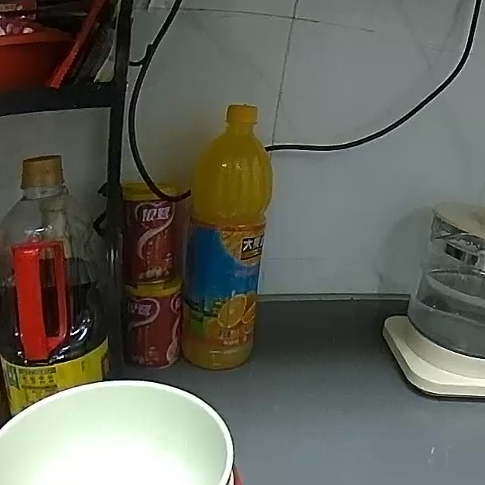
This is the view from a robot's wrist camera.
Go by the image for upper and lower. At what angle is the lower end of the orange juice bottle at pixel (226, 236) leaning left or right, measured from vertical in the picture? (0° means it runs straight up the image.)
6 degrees left
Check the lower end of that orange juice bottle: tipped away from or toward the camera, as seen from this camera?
away
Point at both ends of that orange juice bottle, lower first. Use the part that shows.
(215, 370) and (242, 103)
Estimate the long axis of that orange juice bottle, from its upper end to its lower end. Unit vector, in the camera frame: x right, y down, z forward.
(-0.09, 0.97, 0.24)
